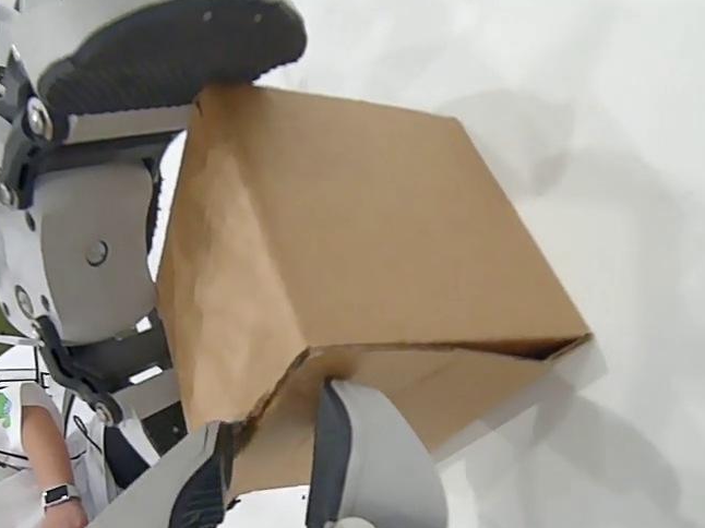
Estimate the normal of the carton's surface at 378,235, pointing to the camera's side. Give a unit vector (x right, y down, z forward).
[0.40, -0.63, -0.67]

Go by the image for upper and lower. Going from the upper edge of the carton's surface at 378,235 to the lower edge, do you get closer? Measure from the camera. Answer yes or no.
yes

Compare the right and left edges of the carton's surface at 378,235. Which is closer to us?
the left edge

